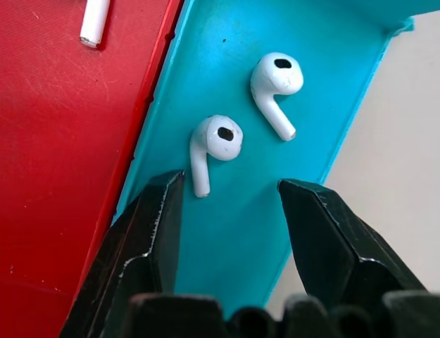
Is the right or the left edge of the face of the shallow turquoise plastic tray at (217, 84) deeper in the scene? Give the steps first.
Normal (right, down, forward): [0.20, 0.15, -0.97]
Result: The right edge.

